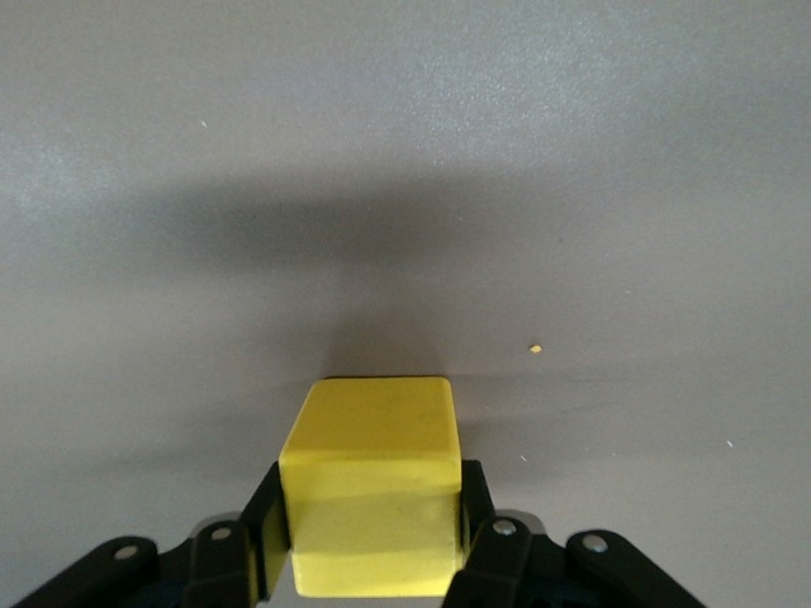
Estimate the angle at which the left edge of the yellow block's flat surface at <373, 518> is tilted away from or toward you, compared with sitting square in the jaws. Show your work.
Normal (right, down, forward): x=-0.04, y=0.26, z=-0.96
Line between the fingertips: x=1.00, y=-0.01, z=0.00
Result: 3 deg away

